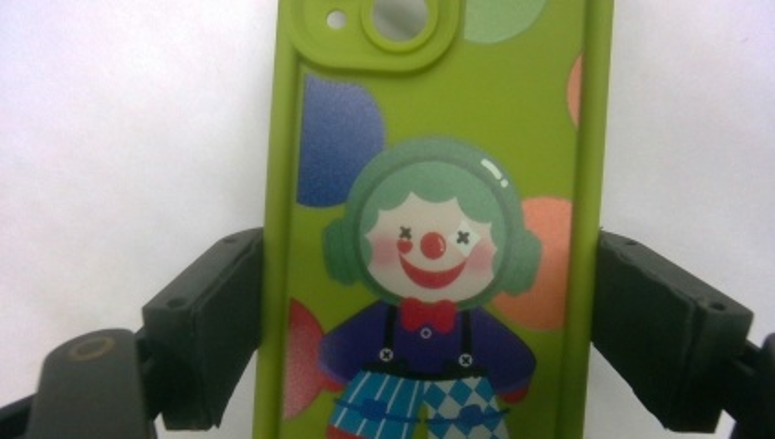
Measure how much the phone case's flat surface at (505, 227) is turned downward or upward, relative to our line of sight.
down by 1°
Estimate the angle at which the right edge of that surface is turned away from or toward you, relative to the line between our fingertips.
toward by 2°
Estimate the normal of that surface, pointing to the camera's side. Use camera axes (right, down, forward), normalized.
(-0.02, -0.01, -1.00)
